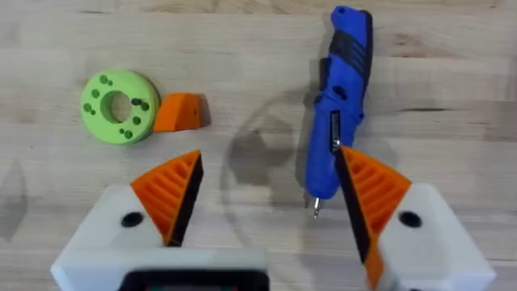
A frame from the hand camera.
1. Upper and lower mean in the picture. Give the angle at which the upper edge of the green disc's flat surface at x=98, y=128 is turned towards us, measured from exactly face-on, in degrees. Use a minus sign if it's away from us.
3
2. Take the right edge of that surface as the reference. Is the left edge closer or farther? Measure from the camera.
Farther.
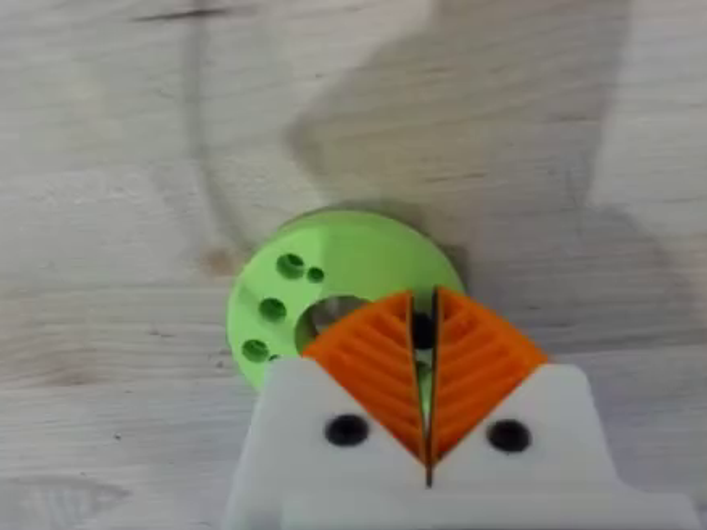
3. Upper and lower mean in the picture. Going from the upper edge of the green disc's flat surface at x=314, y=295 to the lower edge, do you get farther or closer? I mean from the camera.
Farther.
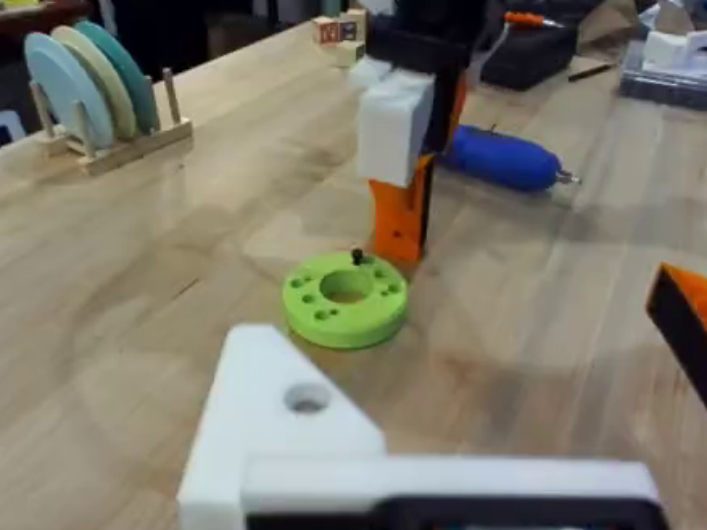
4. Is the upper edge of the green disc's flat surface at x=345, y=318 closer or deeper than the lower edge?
Deeper.
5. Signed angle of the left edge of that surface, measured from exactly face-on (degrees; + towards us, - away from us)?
0
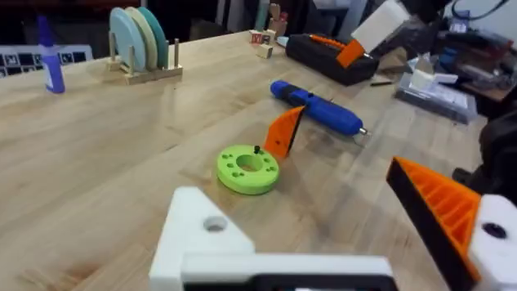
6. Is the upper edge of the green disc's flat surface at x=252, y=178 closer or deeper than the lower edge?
Deeper.
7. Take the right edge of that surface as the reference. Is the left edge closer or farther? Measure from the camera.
Closer.
